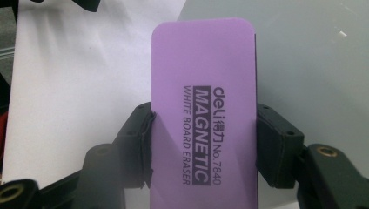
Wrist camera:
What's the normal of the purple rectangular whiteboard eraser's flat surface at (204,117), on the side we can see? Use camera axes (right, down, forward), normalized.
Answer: [-0.15, -0.03, -0.99]
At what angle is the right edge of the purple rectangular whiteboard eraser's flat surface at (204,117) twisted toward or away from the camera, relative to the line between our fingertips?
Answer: 9 degrees toward
